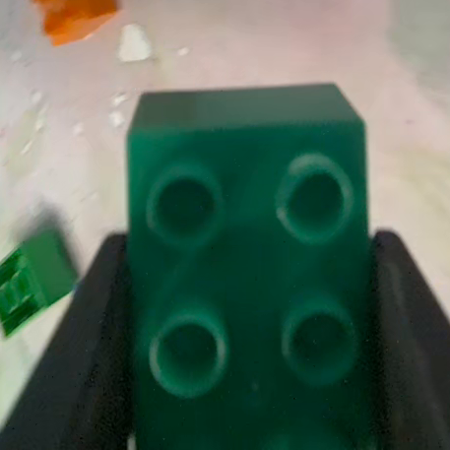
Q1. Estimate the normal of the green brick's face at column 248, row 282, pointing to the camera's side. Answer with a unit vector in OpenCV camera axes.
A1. [-0.01, 0.39, -0.92]

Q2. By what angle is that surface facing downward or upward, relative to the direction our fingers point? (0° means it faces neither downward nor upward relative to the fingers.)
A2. Upward by 29 deg

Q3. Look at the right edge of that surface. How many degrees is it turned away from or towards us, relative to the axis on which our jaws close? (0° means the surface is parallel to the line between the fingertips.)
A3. 0 deg

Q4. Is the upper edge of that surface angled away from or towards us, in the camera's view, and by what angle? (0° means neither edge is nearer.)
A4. Towards us by 27 deg

